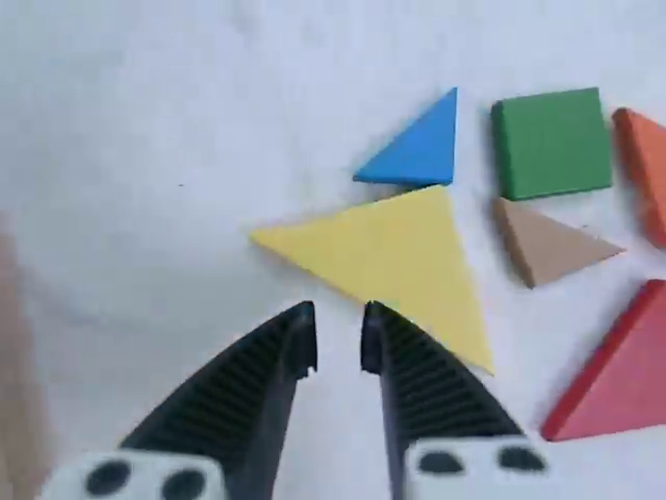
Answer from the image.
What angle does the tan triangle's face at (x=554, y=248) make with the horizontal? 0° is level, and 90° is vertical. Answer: 2°
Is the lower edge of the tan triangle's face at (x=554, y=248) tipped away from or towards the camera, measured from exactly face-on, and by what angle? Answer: towards the camera by 3°
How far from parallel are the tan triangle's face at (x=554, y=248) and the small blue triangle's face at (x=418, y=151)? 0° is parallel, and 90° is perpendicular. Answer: 3°
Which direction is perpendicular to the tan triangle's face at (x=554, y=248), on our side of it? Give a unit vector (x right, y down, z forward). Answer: x=0.01, y=-0.04, z=-1.00
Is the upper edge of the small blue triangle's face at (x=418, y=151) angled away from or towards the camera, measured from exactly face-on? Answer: away from the camera
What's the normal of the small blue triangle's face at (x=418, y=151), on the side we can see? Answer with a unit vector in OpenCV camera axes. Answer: x=-0.01, y=-0.08, z=-1.00
